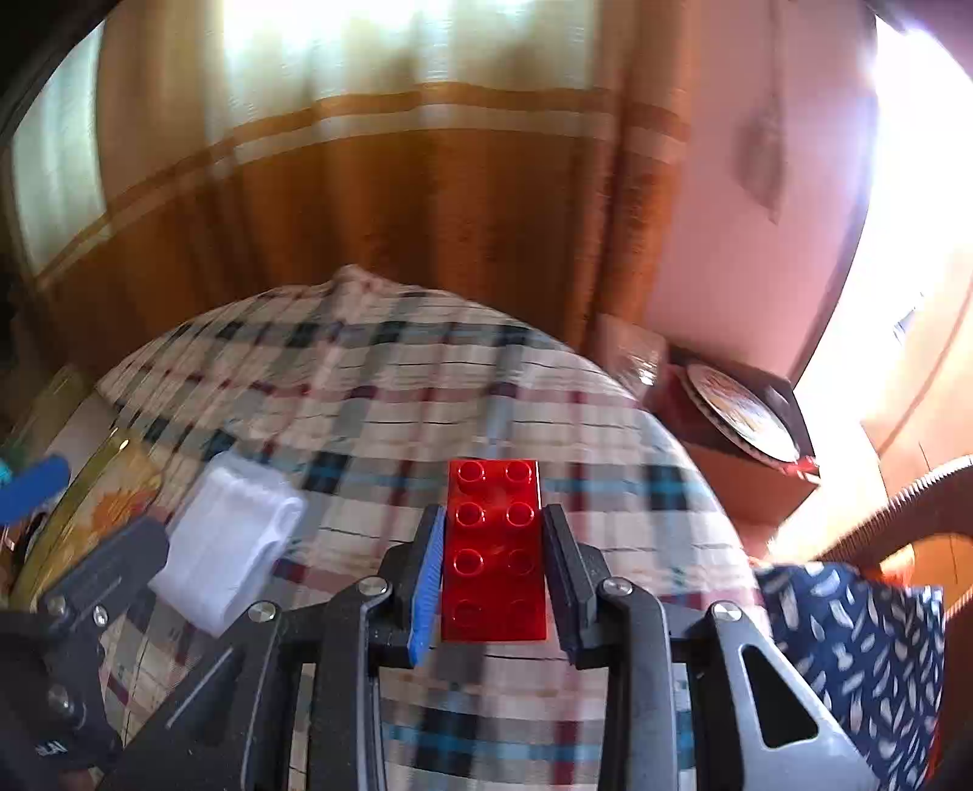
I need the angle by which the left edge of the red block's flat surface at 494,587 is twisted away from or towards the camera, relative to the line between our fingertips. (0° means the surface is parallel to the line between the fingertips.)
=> Away from the camera by 4°
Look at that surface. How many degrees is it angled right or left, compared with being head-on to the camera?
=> Left by 4°
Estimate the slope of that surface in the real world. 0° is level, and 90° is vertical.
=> 18°
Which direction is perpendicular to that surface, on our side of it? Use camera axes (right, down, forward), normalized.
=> x=-0.08, y=-0.47, z=-0.88
